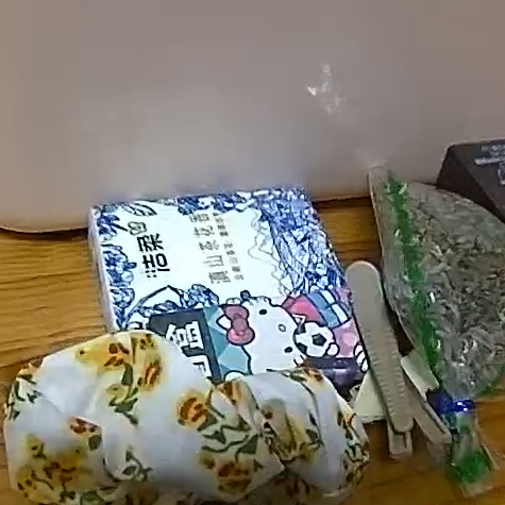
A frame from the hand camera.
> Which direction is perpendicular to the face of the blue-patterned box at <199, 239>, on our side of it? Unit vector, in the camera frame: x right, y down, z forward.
(0.09, -0.76, -0.65)
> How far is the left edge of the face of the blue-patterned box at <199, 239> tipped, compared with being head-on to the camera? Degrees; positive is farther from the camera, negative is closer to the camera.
-4
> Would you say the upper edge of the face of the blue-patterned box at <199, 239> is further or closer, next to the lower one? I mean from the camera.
Further
